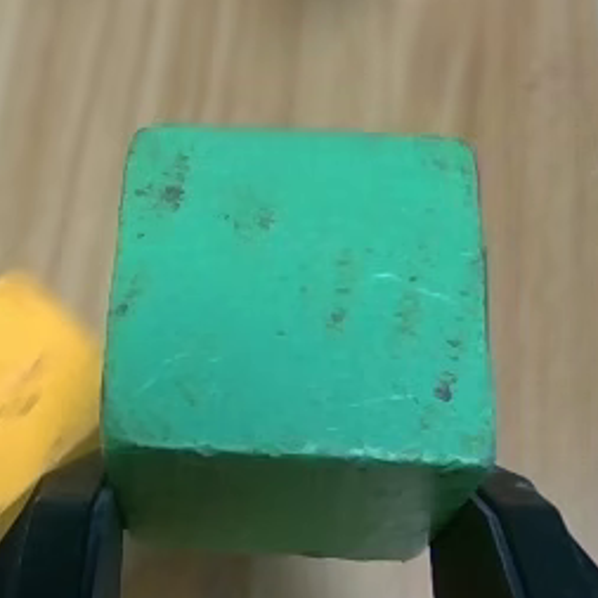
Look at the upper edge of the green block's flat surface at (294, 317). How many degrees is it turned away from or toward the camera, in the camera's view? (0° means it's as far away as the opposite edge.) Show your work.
Normal (right, down, forward): (0.05, -0.47, -0.88)
Result: 27° away
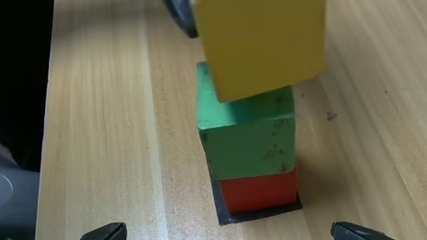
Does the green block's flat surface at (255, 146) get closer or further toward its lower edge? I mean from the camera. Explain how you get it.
Normal (right, down, forward): (0.04, 0.73, -0.68)
Result: Further
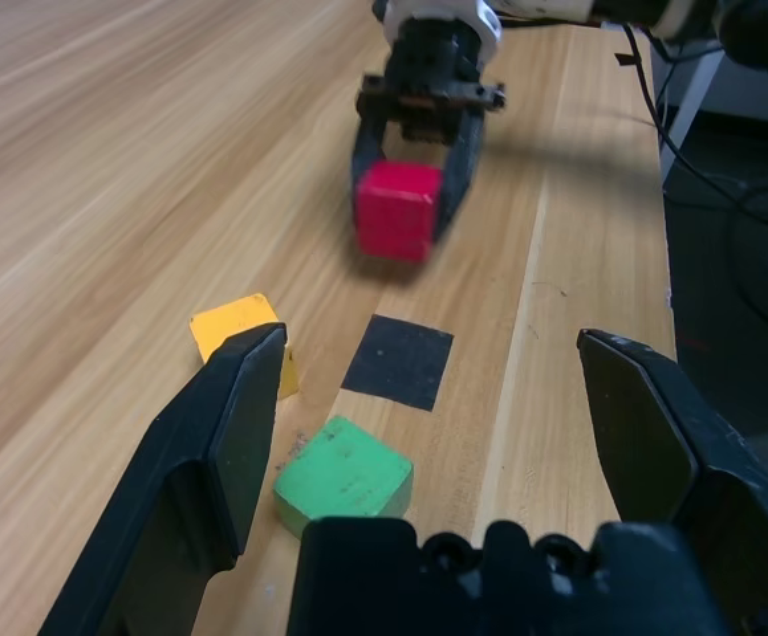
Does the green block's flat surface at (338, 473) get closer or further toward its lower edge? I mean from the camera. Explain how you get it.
Normal (right, down, forward): (-0.02, -0.67, -0.74)
Result: Closer
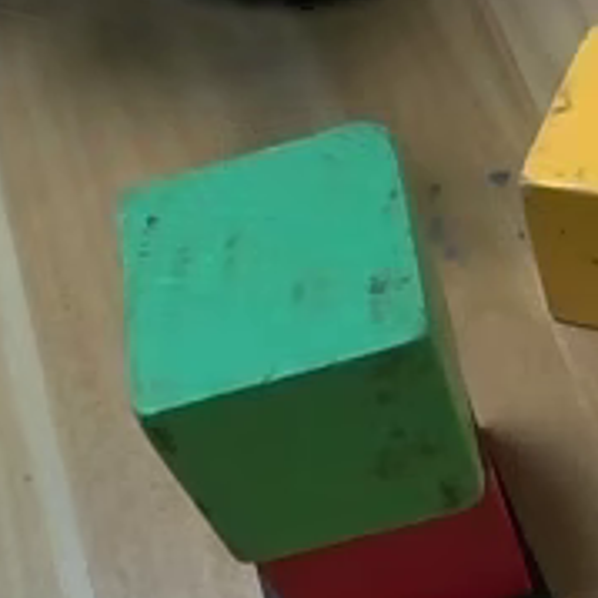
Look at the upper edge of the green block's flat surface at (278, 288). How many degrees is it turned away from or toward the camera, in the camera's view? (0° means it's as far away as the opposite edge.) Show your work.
Normal (right, down, forward): (-0.27, -0.63, -0.73)
Result: 41° away
